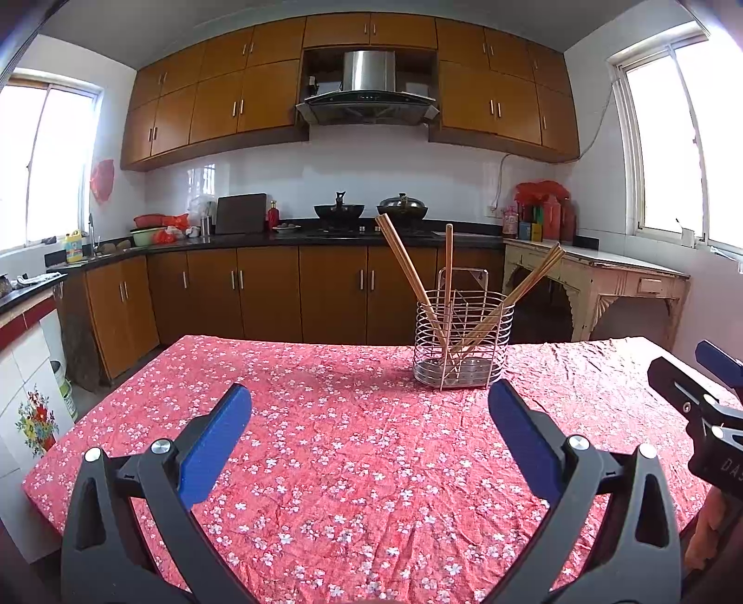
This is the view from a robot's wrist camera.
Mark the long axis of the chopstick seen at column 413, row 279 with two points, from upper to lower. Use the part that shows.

column 380, row 214 and column 445, row 346

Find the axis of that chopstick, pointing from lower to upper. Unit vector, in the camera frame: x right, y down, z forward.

(-0.47, -0.82, -0.33)

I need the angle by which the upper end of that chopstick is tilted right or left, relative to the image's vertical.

left by 26 degrees

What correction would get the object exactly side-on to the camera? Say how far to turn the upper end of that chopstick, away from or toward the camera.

turn it away from the camera by 21 degrees

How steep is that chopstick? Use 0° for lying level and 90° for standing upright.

60 degrees

